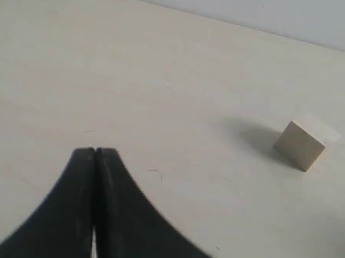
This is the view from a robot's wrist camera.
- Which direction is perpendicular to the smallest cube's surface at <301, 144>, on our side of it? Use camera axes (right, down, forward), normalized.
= [-0.68, 0.25, -0.69]
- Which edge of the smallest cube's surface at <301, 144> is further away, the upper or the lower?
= Lower.
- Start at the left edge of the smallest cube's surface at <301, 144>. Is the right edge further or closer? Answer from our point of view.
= Closer.
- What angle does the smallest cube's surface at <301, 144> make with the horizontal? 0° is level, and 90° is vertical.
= 87 degrees.
